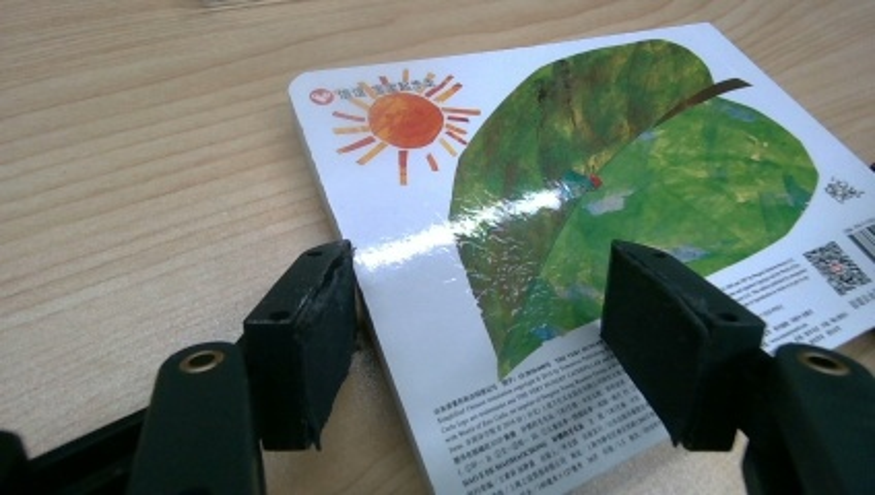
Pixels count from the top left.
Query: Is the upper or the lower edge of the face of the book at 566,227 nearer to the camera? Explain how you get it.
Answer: Normal (right, down, forward): x=0.15, y=-0.48, z=-0.86
Result: Lower
